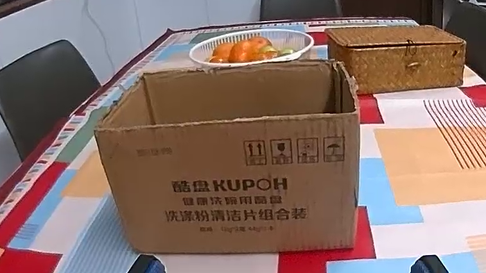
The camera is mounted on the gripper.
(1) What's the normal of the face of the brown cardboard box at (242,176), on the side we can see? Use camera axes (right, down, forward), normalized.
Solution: x=-0.12, y=0.50, z=-0.86
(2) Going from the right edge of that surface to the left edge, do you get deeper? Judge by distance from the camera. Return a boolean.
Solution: true
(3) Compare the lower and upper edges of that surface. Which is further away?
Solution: the lower edge
